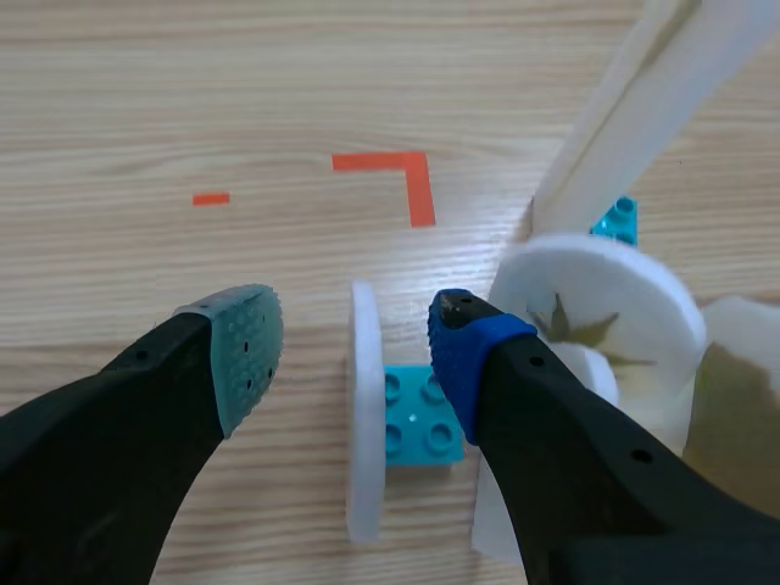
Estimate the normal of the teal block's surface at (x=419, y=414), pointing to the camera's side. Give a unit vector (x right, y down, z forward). [0.07, -0.38, -0.92]
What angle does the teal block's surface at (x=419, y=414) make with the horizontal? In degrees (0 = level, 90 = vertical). 1°
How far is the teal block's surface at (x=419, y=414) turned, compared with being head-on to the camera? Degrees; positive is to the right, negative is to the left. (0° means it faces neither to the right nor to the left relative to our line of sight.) 7
